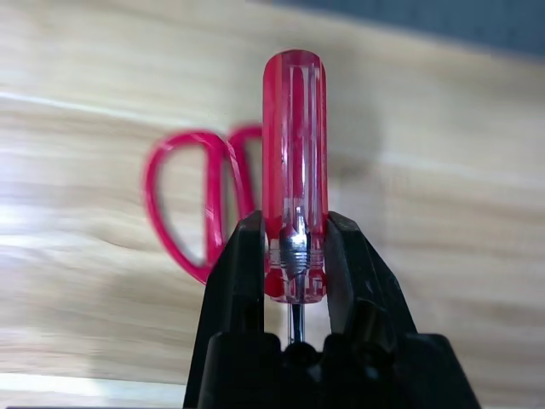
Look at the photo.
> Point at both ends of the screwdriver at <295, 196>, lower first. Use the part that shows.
<292, 340> and <298, 49>
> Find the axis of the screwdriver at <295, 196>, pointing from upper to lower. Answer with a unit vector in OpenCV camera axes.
(-0.03, 0.99, -0.17)
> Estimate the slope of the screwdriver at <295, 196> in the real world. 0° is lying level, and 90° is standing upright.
4°
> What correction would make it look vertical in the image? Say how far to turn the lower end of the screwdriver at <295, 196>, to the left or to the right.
turn it 1° to the right
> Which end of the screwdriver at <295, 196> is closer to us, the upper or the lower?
the lower end
